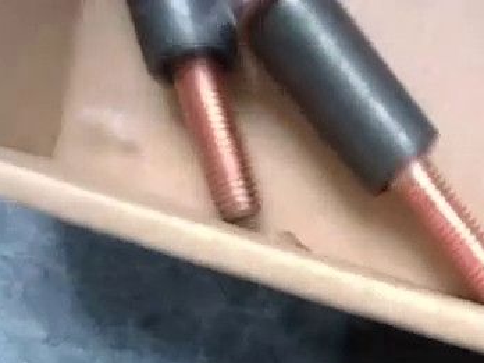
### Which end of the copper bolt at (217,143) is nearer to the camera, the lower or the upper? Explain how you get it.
Ends: upper (187,61); lower (243,219)
Axis, lower to upper (right, down, forward): x=-0.31, y=-0.94, z=0.14
Result: Lower.

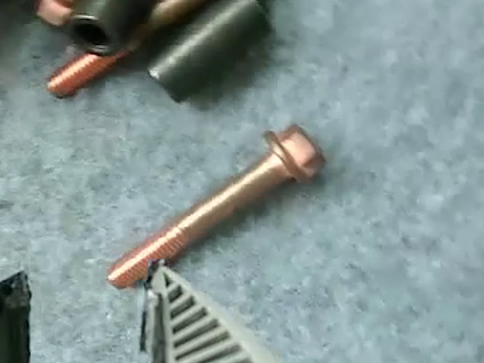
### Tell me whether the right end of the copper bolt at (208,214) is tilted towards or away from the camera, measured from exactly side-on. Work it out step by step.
Ends: right (314,143); left (109,281)
Axis, left to right (right, down, forward): x=0.81, y=-0.57, z=-0.12
Result: Towards.

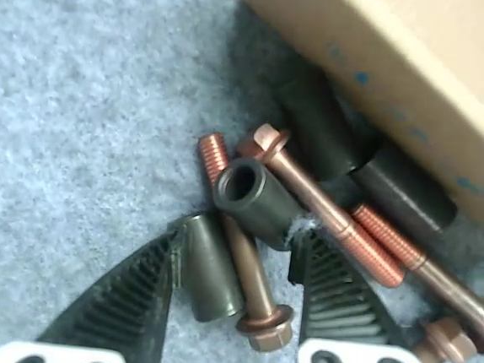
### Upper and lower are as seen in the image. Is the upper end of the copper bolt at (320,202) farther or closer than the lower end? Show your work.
Ends: upper (253,130); lower (397,285)
Axis, lower to upper (right, down, forward): x=-0.67, y=-0.70, z=-0.25
Result: Closer.

